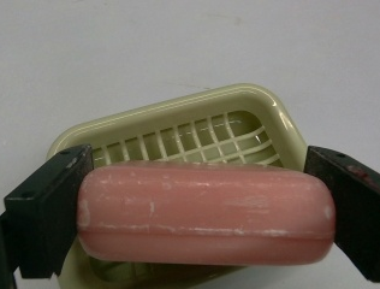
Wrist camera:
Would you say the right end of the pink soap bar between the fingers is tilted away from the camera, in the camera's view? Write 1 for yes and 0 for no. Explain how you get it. Ends: right [335, 220]; left [77, 210]
Axis, left to right (right, down, forward): (1.00, 0.04, 0.07)
Result: 1
